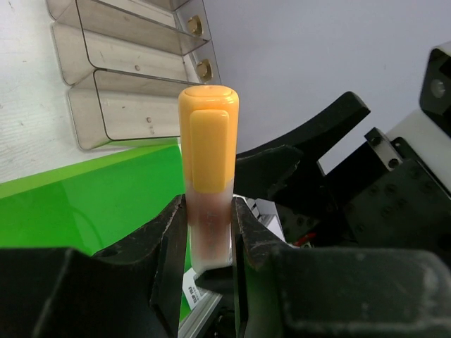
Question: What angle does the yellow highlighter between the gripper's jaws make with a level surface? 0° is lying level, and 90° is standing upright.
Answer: 30°

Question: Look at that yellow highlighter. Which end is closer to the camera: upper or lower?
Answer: upper

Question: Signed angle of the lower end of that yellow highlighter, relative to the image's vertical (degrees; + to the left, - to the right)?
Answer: -1

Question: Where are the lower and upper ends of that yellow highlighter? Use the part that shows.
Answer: (209, 271) and (207, 85)

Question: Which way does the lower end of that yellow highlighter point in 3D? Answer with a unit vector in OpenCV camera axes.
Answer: (-0.03, 0.80, 0.59)

